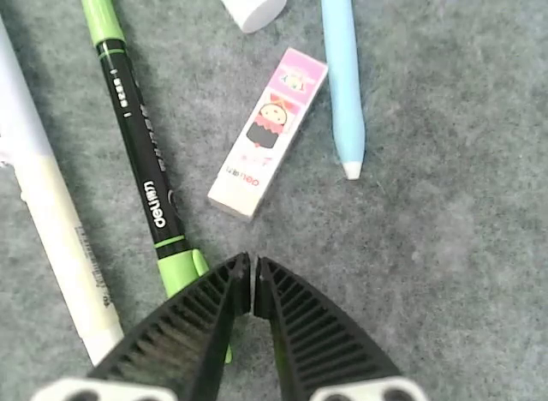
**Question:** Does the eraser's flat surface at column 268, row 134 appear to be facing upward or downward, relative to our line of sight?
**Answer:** Up

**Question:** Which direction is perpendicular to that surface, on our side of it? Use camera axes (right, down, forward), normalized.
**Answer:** [0.08, -0.14, -0.99]

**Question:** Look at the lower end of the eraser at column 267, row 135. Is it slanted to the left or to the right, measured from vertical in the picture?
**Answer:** Left

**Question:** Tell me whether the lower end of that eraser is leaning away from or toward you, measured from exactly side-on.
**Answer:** Toward

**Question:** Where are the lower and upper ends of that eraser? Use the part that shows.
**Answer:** column 224, row 210 and column 312, row 56

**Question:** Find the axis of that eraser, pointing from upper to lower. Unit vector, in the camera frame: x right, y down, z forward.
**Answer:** [-0.48, 0.86, -0.16]

